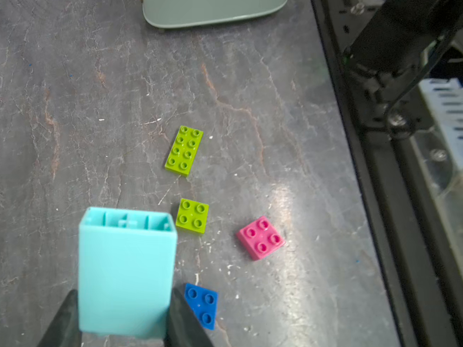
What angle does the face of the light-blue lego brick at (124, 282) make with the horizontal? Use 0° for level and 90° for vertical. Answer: 38°.
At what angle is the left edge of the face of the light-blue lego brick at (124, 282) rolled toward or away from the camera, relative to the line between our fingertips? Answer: 4° away.
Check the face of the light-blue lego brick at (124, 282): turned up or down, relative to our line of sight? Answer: Down.
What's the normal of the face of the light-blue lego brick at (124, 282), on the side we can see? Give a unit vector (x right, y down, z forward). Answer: (0.35, 0.23, -0.91)
